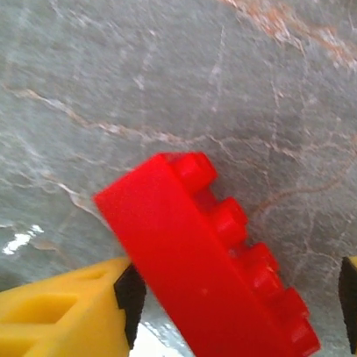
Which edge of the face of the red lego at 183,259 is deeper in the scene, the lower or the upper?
lower
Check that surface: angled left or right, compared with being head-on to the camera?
left
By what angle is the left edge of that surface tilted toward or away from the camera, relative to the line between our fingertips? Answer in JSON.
{"direction": "away", "degrees": 3}
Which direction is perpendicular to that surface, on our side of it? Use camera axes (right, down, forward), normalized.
[-0.23, 0.18, -0.96]
